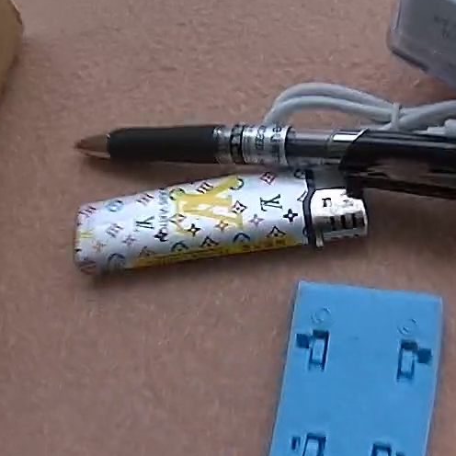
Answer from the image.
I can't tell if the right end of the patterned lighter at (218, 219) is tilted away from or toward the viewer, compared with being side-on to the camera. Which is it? Toward.
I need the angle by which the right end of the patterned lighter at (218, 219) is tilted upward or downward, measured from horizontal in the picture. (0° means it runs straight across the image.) Up by 8 degrees.
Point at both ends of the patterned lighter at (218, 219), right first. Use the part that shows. (365, 202) and (72, 241)
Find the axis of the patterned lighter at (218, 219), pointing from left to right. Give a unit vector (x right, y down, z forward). (0.98, -0.13, -0.17)
